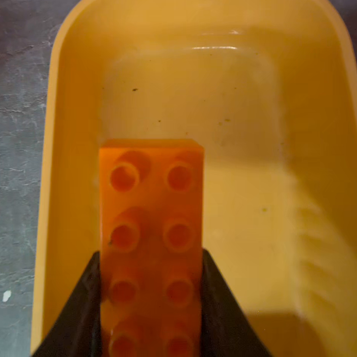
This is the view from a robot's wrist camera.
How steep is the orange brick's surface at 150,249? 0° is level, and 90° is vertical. 15°
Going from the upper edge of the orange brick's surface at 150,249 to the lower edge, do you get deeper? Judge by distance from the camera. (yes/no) Yes
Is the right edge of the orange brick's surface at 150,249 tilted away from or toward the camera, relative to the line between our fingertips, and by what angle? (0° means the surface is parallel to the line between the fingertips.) 1° away
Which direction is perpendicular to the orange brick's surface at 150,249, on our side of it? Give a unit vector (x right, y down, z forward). [0.15, 0.20, -0.97]
